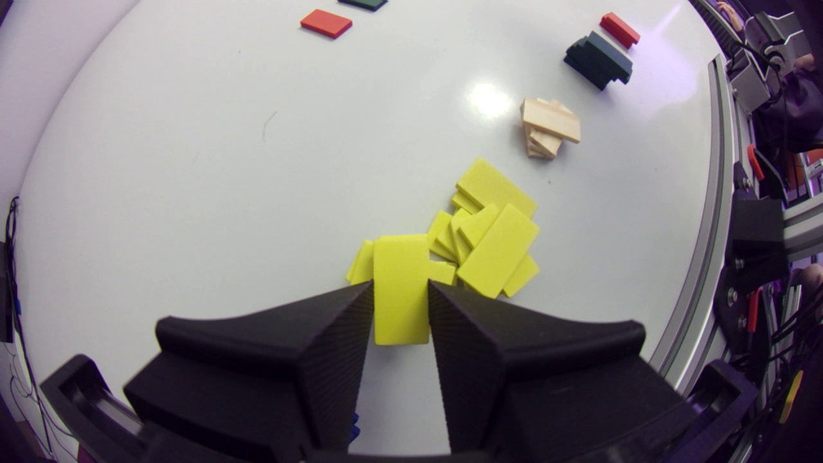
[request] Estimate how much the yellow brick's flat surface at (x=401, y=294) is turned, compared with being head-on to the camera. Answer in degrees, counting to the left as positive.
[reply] 0
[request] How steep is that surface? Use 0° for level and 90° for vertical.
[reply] 4°
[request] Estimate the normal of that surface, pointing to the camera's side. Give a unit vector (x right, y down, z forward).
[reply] [0.04, -0.12, -0.99]
